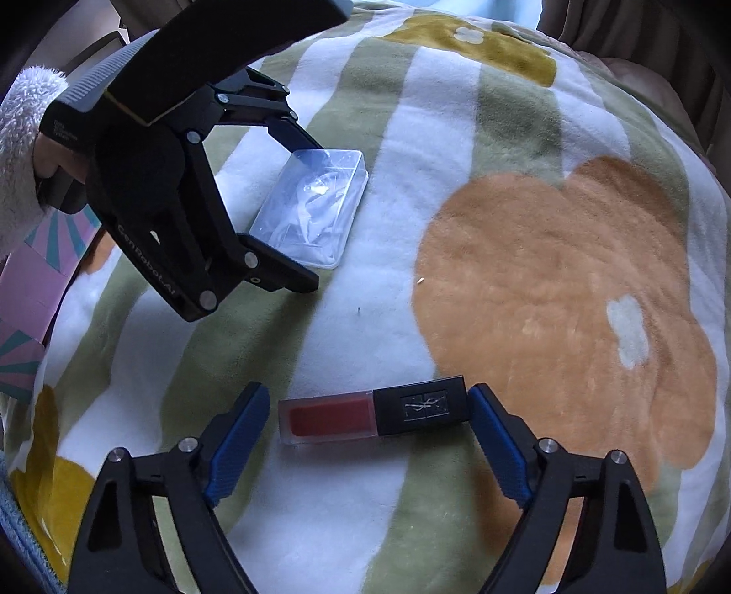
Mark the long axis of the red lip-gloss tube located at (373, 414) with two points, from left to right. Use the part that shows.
(278, 424) and (467, 396)
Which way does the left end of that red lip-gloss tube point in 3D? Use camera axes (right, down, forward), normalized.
(-0.98, 0.19, 0.09)
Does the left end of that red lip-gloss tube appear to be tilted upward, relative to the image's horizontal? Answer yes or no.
no
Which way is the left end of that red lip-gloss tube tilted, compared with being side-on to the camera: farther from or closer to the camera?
farther
